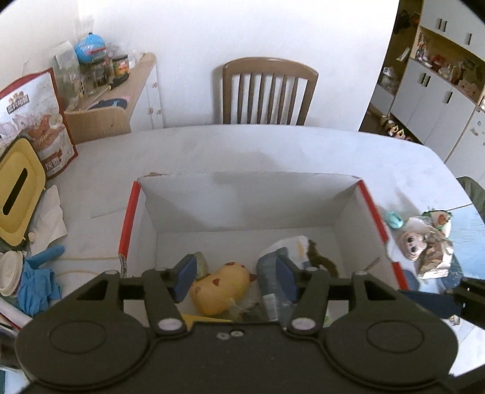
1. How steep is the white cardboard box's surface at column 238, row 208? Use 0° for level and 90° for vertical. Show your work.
Normal (right, down, forward): [0.10, 0.71, -0.69]
Up: [0.08, -0.65, -0.76]
Result: 86°.
